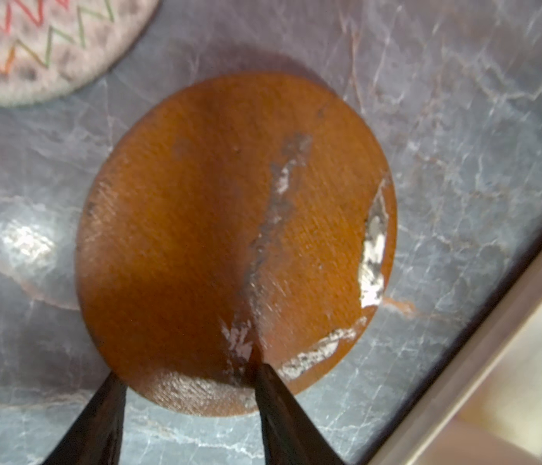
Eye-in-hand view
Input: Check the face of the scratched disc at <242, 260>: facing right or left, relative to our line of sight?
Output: right
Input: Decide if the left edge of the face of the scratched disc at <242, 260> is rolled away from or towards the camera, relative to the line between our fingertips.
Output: towards the camera
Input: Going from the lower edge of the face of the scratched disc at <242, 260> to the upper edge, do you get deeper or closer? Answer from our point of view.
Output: closer
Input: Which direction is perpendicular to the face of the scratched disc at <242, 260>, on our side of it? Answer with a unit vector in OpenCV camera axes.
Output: (0.46, 0.21, -0.86)
